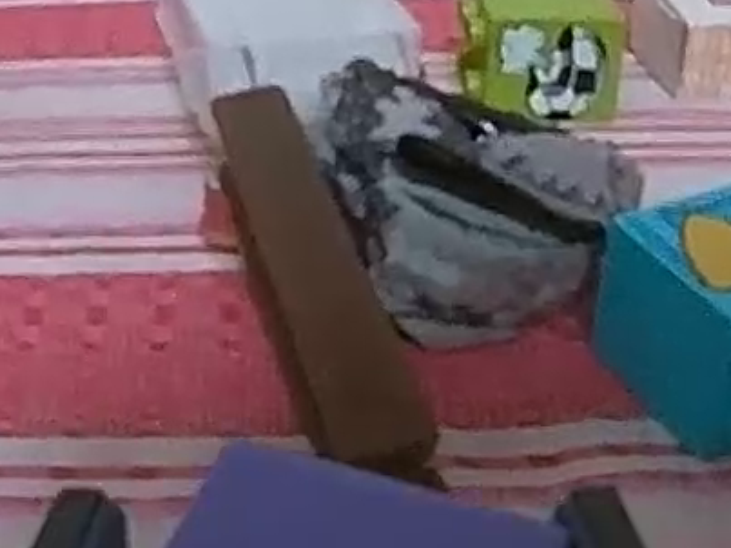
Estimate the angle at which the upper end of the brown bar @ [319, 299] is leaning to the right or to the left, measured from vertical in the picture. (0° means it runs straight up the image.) 23 degrees left
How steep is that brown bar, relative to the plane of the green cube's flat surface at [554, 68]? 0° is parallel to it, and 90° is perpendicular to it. 69 degrees
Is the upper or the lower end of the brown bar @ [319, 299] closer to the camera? lower
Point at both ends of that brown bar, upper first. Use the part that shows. [234, 95] and [404, 503]
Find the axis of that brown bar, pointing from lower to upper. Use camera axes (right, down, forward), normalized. (-0.32, -0.69, 0.65)
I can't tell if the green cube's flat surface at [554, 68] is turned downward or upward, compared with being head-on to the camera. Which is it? down
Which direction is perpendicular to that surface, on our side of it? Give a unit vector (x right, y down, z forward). (0.05, 0.54, -0.84)
